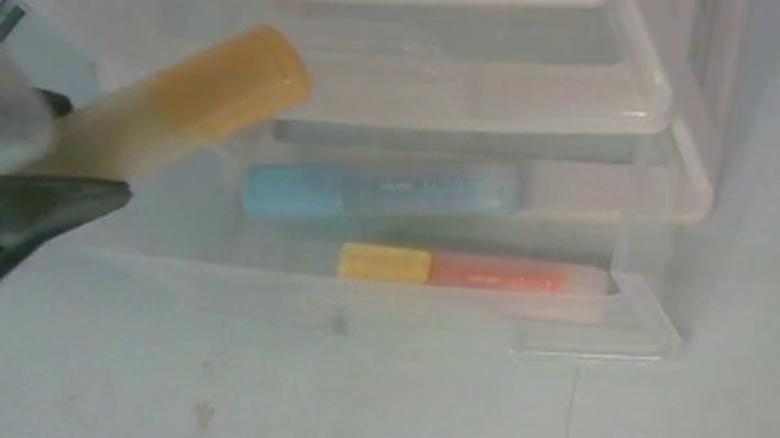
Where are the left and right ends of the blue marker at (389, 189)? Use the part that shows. (239, 189) and (523, 190)
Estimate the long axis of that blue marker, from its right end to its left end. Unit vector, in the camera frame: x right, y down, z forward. (-0.93, 0.06, 0.37)
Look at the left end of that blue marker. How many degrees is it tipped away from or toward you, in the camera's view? 22 degrees away from me
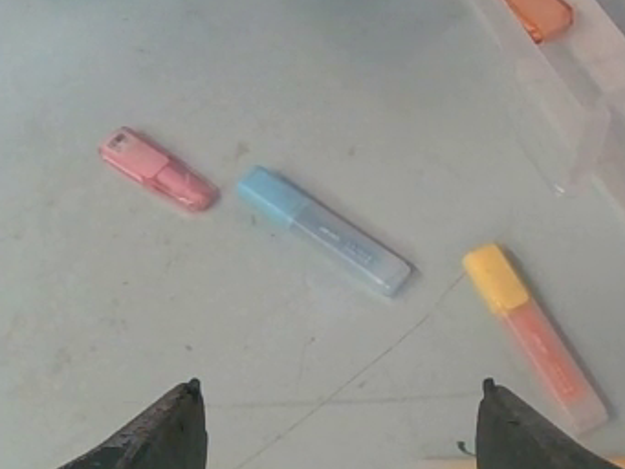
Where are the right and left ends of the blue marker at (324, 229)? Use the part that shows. (405, 282) and (242, 176)
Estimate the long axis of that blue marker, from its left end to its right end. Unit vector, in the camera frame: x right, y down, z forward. (0.79, 0.51, -0.33)
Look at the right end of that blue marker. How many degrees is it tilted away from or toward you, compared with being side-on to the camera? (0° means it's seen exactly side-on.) 19 degrees toward me
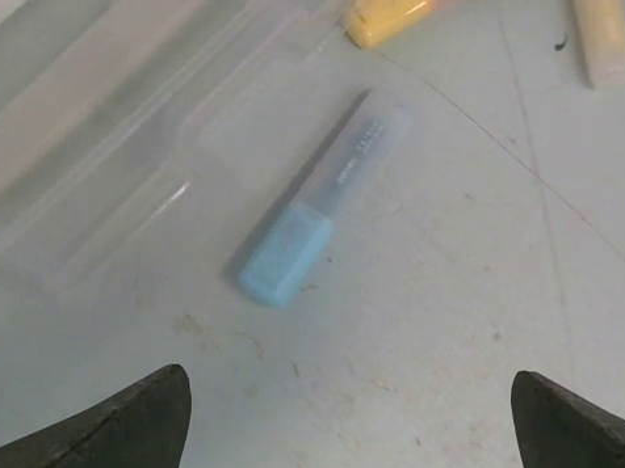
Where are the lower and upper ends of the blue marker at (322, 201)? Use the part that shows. (254, 299) and (393, 98)
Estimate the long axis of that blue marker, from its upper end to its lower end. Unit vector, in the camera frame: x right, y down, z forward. (-0.53, 0.77, -0.35)
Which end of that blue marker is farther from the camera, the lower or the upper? the upper end
